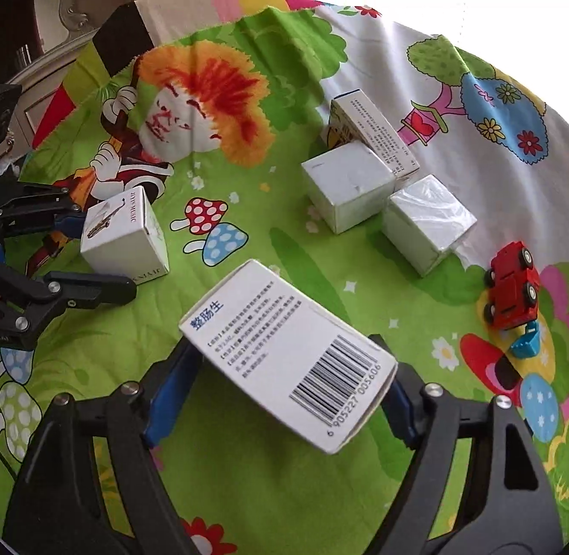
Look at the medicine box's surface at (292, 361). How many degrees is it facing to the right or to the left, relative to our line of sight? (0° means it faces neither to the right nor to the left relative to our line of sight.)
1° to the left

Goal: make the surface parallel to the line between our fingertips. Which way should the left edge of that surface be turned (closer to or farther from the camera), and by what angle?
turn it 3° closer to the camera

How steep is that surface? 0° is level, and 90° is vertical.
2°

